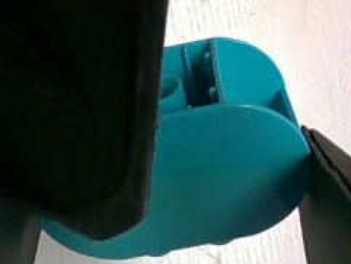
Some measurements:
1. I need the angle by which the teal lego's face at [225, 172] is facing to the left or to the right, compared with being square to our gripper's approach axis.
5 deg right
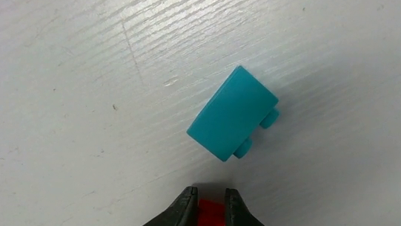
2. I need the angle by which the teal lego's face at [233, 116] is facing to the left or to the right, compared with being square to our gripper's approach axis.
2 deg left
